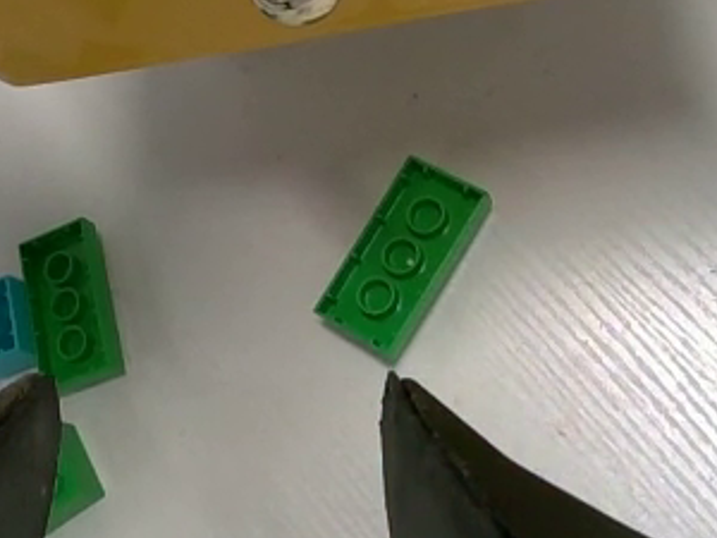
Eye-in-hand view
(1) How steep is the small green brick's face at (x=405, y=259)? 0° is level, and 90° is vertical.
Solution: 3 degrees
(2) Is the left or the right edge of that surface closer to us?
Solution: Right
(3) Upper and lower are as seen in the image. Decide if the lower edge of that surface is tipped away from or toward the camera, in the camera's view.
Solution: Toward
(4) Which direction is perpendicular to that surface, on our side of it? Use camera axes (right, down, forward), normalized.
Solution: (-0.32, -0.30, -0.90)
